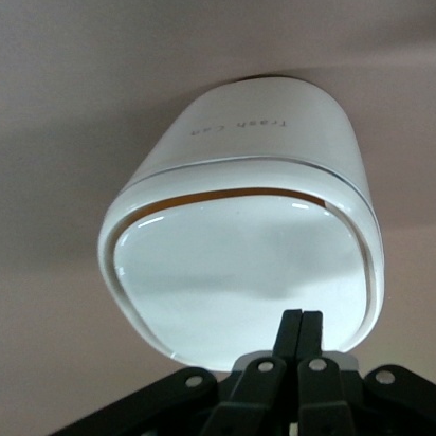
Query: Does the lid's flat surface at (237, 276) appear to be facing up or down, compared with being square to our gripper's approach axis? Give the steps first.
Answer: Normal (right, down, forward): [-0.18, 0.60, -0.78]
Fingers: [0.27, -0.21, 0.94]
Result: Down
